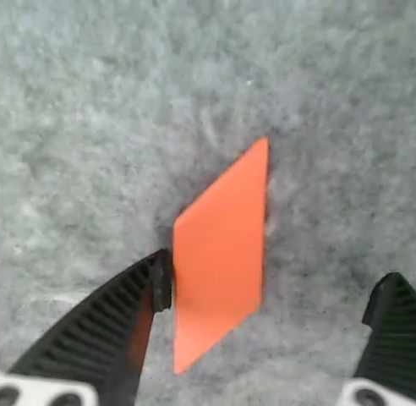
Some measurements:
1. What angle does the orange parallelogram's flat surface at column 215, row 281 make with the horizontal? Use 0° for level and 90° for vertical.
4 deg
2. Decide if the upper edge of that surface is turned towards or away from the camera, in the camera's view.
Towards the camera
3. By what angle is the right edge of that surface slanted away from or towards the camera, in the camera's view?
0 deg
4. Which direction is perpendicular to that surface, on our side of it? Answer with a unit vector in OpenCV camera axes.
[-0.02, 0.30, -0.95]
